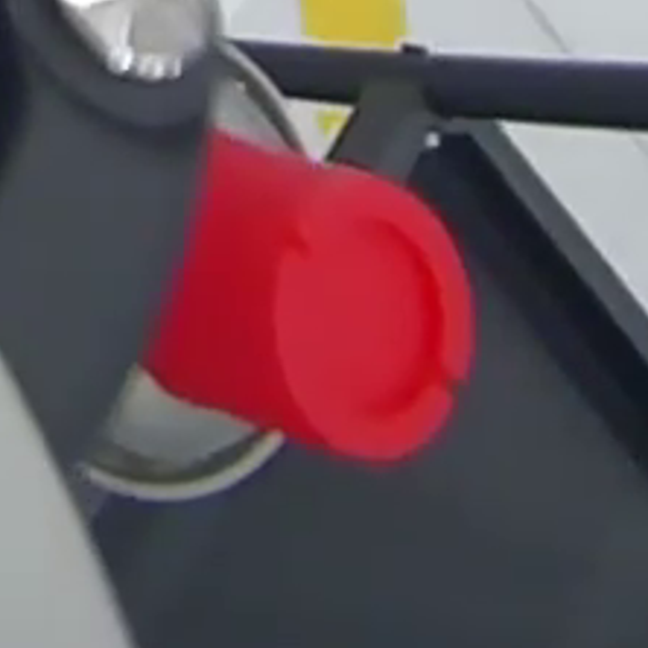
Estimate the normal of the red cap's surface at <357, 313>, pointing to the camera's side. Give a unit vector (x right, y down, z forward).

(0.70, 0.16, -0.70)

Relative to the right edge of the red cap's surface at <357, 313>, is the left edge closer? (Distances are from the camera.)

Yep.

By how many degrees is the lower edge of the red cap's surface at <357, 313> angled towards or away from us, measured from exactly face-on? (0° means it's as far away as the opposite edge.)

Away from us by 12 deg.

